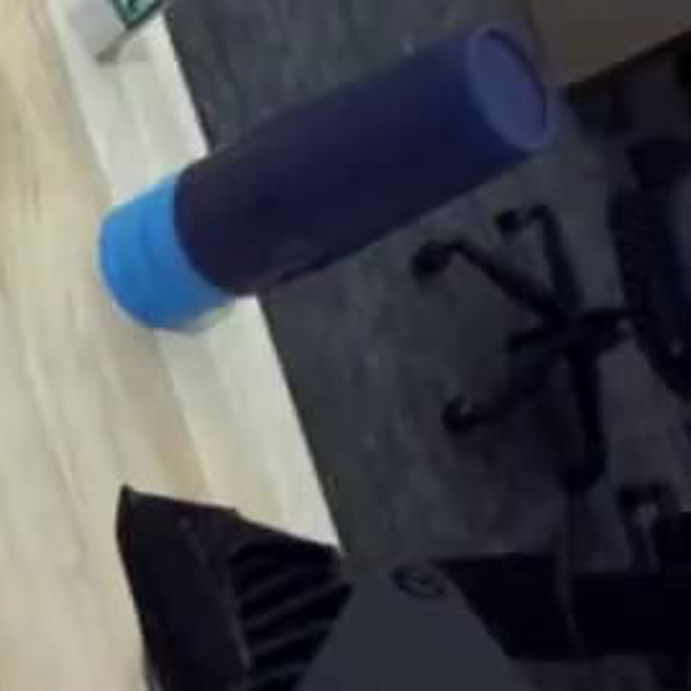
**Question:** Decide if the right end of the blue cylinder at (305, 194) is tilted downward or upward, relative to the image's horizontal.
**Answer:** upward

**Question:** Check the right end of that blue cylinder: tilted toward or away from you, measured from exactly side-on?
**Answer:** toward me

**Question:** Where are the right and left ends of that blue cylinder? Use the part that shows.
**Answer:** (544, 79) and (110, 288)

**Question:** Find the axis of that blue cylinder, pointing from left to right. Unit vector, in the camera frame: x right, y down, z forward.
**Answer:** (0.83, -0.27, -0.50)

